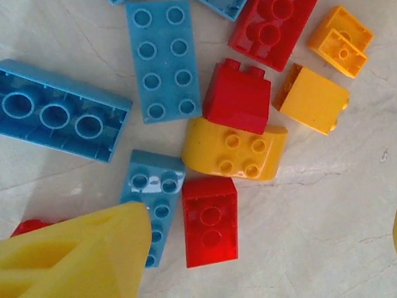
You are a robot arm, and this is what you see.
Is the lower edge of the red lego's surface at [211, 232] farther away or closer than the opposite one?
farther away

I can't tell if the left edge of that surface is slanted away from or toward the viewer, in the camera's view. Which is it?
toward

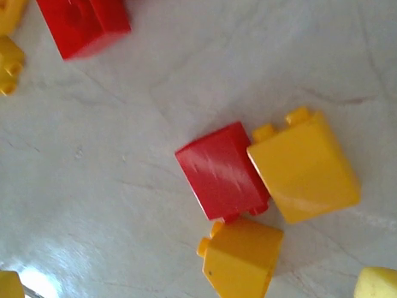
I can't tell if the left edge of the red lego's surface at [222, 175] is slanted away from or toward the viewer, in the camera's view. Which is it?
away

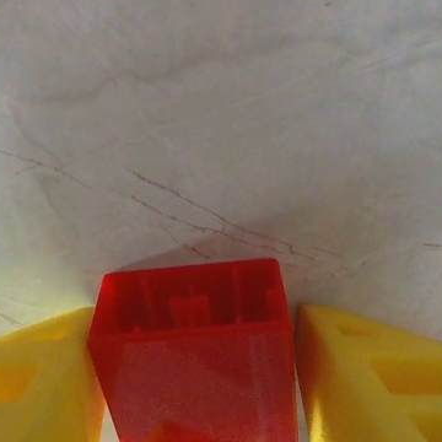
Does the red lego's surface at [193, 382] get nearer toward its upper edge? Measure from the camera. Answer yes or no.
yes

